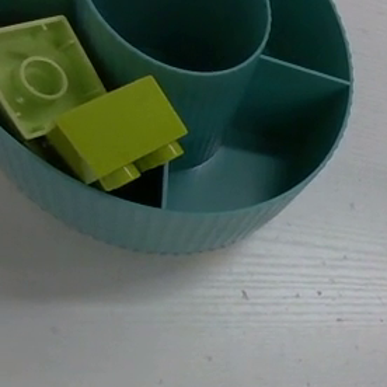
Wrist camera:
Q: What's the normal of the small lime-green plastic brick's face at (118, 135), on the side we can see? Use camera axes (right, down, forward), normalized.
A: [0.20, 0.00, -0.98]
